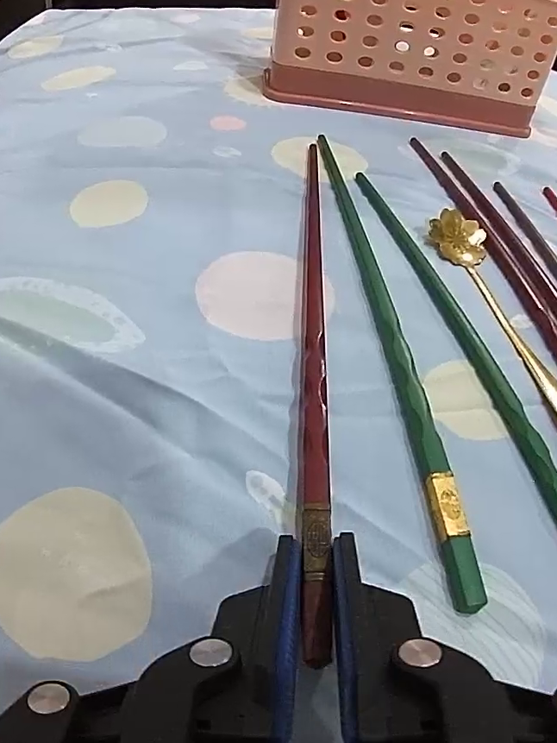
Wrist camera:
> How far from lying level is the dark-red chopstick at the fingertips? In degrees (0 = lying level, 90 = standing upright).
1°.
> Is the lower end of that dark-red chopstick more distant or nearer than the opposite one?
Nearer.
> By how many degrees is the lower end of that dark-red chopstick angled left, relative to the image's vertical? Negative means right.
0
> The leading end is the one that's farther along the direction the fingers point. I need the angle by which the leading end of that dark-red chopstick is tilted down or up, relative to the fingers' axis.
39° up.
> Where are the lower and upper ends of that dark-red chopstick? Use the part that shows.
316,667 and 311,146
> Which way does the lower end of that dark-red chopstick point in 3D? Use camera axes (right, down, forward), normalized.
(-0.03, 0.77, -0.64)
